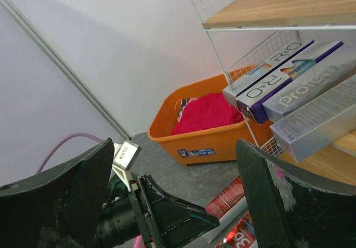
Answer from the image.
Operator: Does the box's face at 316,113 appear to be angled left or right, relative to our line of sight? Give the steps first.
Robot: Normal (right, down, forward): [-0.49, -0.71, -0.50]
Result: Left
